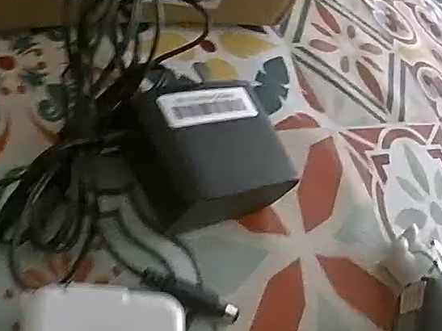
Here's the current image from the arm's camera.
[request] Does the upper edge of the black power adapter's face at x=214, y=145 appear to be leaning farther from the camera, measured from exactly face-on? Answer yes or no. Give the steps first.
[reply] Normal (right, down, forward): x=0.50, y=-0.44, z=-0.75
Result: Yes
